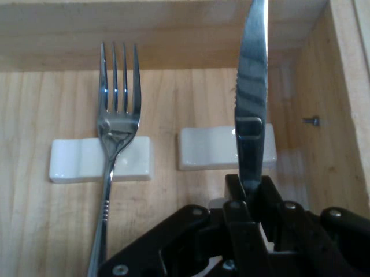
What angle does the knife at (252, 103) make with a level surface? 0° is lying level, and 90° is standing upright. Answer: 31 degrees
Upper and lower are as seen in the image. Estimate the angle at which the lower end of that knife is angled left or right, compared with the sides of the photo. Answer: 1 degree left
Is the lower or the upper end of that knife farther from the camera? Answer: lower
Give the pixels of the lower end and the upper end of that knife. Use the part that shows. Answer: (249, 199) and (254, 0)
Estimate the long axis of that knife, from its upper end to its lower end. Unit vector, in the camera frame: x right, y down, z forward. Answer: [0.02, 0.97, 0.23]
